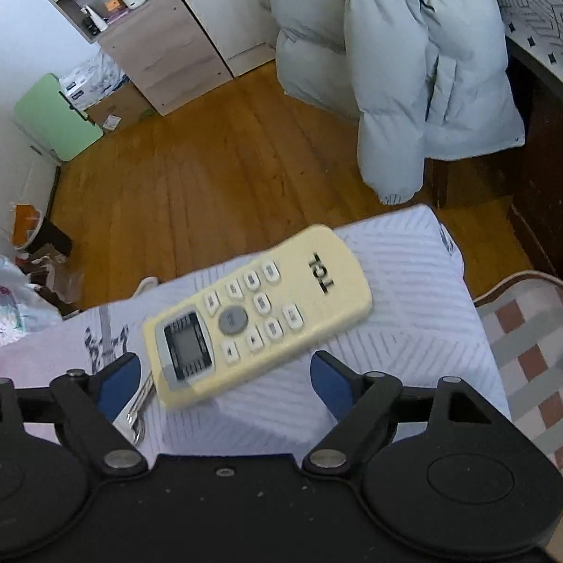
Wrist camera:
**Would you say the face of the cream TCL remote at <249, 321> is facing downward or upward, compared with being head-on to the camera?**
Up.

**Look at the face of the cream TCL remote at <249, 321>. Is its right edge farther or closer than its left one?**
Closer.

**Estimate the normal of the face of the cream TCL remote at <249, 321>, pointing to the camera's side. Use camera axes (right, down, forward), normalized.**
[-0.29, -0.38, -0.88]

